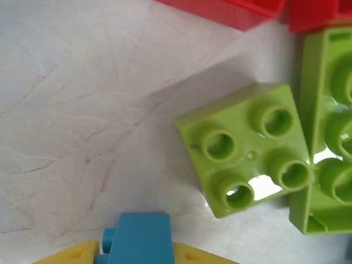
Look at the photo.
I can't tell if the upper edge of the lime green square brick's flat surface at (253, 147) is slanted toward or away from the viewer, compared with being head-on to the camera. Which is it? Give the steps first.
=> Normal (right, down, forward): (0.14, 0.17, -0.97)
Result: Toward the viewer.
